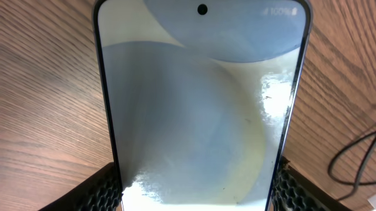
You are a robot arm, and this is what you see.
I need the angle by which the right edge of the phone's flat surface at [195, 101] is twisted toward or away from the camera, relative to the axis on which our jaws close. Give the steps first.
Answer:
Normal (right, down, forward): [-0.02, 0.34, -0.94]
Line between the fingertips: [1.00, 0.01, 0.00]
Result: 1 degree toward the camera
